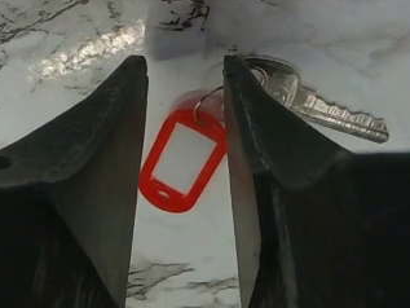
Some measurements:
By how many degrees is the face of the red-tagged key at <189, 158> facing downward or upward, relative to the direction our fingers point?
Up by 24 deg.
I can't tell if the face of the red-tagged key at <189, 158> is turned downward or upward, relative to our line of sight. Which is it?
Down.
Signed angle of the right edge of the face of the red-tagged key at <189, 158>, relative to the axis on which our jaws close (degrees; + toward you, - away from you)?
9
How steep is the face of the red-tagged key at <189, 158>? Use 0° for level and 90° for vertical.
2 deg.
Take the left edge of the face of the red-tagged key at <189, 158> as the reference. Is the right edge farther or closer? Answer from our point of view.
Closer.
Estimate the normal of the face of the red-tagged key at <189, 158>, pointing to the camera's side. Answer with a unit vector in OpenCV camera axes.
x=-0.15, y=0.67, z=-0.73
